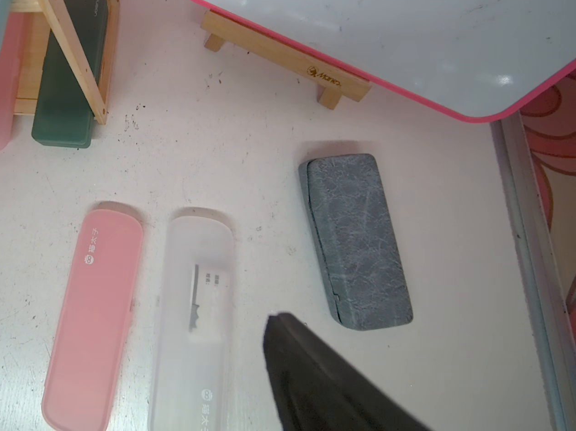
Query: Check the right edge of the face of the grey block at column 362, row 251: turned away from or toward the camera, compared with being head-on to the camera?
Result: Away.
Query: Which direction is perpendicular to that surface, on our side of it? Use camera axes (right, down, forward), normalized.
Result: x=0.48, y=-0.07, z=-0.87
